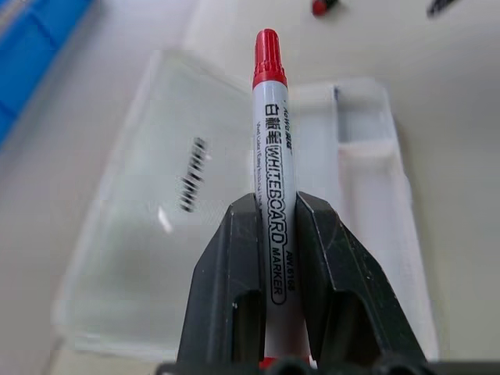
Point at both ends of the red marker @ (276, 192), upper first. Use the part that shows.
(266, 29) and (286, 357)
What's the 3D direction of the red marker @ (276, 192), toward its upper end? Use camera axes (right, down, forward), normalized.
x=-0.01, y=-0.87, z=0.49
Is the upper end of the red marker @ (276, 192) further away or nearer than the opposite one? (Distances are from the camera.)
Further away
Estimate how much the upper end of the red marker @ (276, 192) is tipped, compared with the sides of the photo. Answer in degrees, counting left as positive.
3
